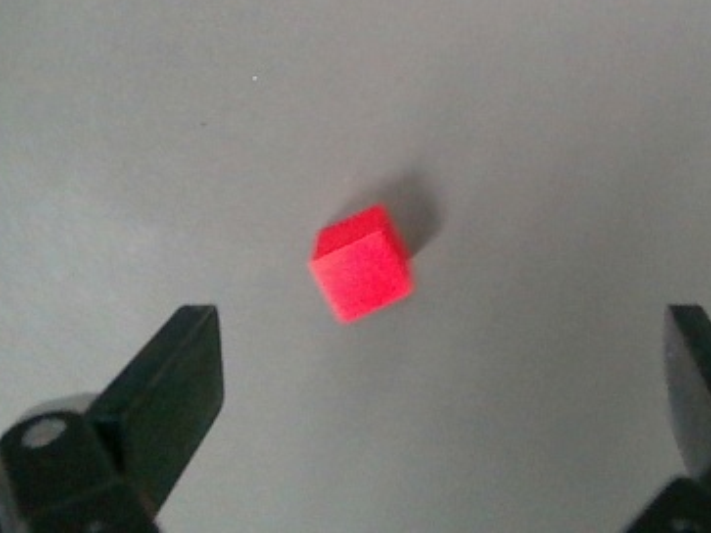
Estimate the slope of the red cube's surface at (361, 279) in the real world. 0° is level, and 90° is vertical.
1 degree

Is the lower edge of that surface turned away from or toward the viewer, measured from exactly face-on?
away from the viewer

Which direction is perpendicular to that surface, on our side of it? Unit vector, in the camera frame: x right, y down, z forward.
x=-0.06, y=0.43, z=-0.90

